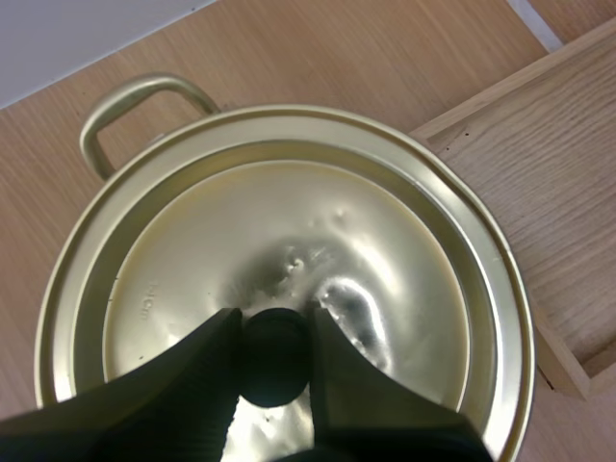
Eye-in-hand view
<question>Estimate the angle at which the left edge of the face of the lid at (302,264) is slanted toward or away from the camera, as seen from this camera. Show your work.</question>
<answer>Normal (right, down, forward): (-0.05, -0.05, -1.00)
Result: away from the camera by 3°</answer>
